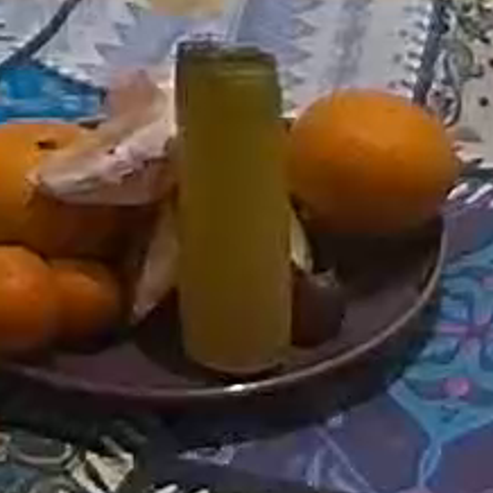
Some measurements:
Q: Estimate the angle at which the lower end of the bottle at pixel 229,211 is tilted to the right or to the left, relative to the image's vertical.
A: 1° to the right
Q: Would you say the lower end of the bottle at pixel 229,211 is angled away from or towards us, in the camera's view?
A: away from us
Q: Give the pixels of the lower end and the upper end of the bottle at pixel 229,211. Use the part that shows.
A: 232,377 and 226,43
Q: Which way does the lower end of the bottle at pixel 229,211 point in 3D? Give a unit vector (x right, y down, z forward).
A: x=0.02, y=0.99, z=0.16
